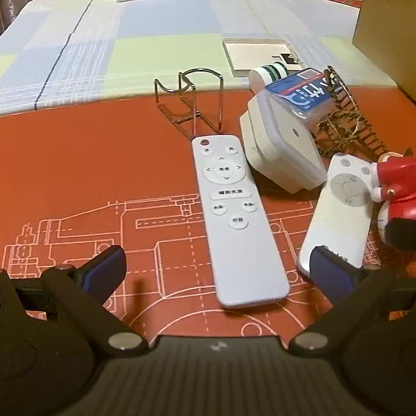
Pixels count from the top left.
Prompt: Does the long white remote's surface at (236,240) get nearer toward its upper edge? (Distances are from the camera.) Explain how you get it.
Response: Normal (right, down, forward): (0.01, -0.65, -0.76)
Result: no

